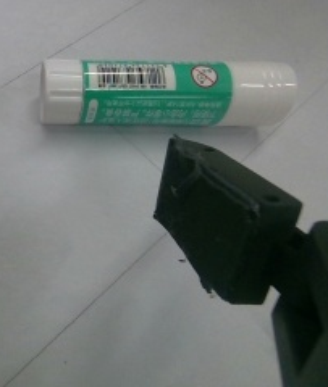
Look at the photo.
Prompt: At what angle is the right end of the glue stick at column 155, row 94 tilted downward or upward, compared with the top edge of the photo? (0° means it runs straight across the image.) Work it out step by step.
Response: Ends: right column 295, row 95; left column 41, row 92
Result: 1° downward

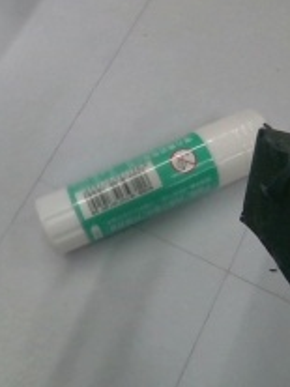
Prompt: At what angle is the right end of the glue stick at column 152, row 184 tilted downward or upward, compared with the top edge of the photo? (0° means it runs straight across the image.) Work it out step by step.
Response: Ends: right column 269, row 132; left column 44, row 231
Result: 24° upward

